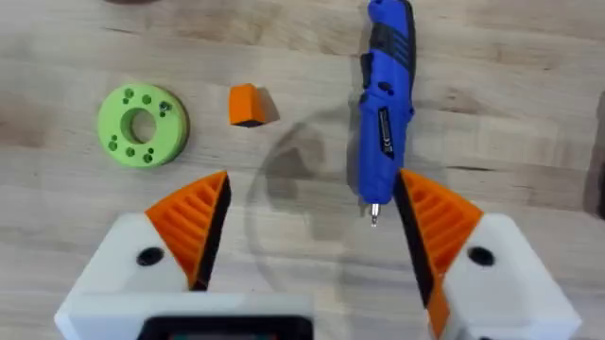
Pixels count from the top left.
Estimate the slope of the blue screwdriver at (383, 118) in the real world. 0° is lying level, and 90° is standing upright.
3°
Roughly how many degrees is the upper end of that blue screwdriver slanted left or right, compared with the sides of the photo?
Right by 6°
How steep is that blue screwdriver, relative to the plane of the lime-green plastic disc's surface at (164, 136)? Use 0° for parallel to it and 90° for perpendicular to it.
3°
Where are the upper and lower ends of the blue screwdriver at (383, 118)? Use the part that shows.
(396, 0) and (371, 226)
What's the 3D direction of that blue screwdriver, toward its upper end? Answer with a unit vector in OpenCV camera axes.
x=0.10, y=-0.99, z=-0.05
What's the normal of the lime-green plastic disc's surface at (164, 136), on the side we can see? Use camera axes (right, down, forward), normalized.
x=-0.03, y=0.09, z=-1.00
